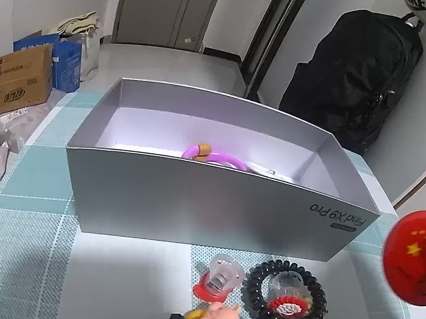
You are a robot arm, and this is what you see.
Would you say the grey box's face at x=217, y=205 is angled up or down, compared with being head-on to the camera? down
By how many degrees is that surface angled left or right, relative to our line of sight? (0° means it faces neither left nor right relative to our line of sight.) right by 4 degrees
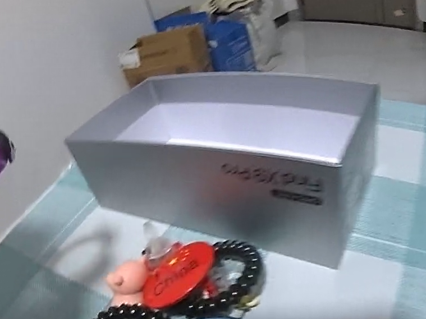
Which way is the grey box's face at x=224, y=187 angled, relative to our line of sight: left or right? left
